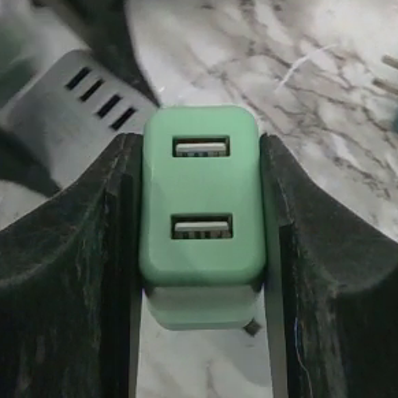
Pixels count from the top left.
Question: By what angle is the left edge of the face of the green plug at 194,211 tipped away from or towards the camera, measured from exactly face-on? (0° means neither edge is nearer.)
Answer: Away by 2°.

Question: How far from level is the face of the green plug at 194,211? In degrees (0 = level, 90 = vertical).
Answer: 6°.

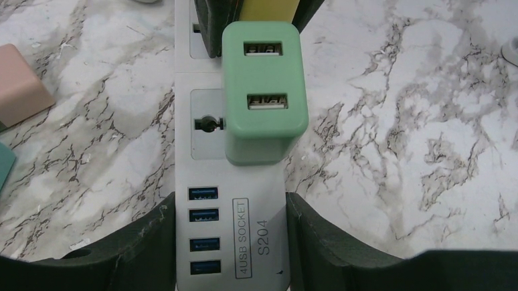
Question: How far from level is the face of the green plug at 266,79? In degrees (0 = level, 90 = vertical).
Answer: 13°.

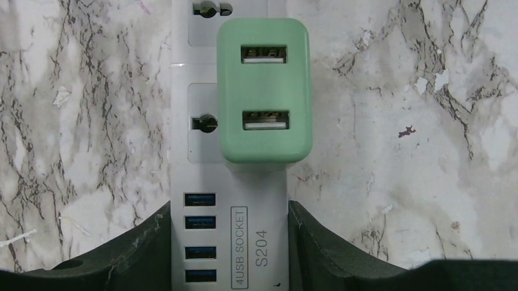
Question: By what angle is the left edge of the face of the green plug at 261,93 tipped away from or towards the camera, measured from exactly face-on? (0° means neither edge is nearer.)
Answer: Towards by 2°.

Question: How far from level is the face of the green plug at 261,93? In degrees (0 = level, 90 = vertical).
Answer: 1°.

